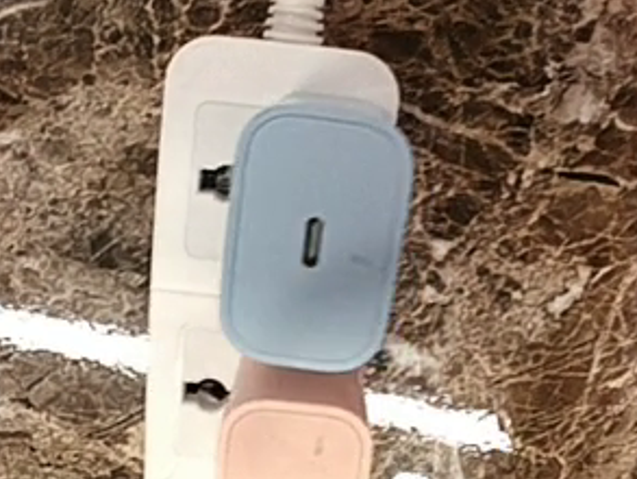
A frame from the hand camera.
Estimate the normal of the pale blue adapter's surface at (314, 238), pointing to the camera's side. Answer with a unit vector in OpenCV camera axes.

[-0.04, 0.22, -0.97]

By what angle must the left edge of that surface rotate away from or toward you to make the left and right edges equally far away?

Turn it 3° toward me.

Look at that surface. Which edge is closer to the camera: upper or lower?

Upper.

